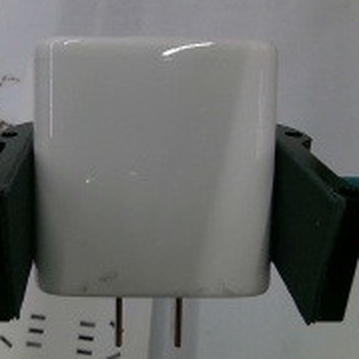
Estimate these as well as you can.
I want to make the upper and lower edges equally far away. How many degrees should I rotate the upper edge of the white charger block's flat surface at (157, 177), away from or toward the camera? Turn it away from the camera by 7°.
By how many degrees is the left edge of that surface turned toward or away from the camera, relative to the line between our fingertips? Away by 3°.
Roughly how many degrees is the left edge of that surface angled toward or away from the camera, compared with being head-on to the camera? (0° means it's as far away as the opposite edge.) Toward by 4°.
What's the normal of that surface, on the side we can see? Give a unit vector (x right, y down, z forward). (0.11, 0.13, -0.98)
